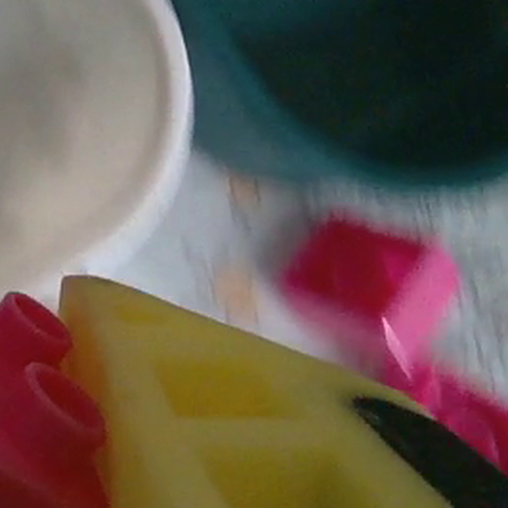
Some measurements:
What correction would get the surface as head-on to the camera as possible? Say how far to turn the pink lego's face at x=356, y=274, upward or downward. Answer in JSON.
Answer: {"turn": "down", "degrees": 36}
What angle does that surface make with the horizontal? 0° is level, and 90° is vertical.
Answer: 61 degrees
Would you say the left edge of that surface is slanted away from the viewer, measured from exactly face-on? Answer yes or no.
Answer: yes
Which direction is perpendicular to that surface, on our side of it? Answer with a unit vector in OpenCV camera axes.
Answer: (-0.39, -0.58, -0.72)
